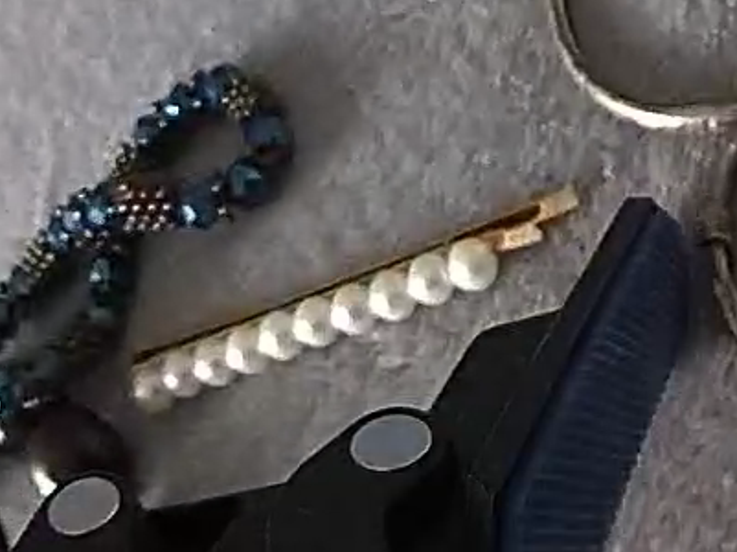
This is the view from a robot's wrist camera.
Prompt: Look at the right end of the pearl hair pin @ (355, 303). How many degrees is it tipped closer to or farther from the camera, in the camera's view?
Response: 24° closer.

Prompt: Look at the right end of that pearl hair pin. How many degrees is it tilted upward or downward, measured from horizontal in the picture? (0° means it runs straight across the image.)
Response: 23° up.

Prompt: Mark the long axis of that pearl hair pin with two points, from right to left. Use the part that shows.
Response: (583, 205) and (130, 395)

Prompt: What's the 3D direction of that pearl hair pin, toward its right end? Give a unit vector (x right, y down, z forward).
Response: (0.85, -0.37, -0.37)

